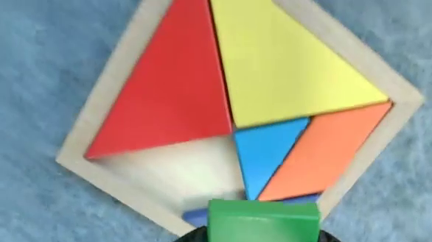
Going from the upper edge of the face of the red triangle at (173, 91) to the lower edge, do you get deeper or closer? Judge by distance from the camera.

deeper

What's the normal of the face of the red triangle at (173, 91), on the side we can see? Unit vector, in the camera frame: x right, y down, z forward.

[-0.05, 0.22, -0.97]

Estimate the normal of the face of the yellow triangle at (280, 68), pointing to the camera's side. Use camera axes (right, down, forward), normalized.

[-0.03, 0.18, -0.98]

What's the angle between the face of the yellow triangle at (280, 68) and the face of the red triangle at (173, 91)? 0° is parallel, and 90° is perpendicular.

3°

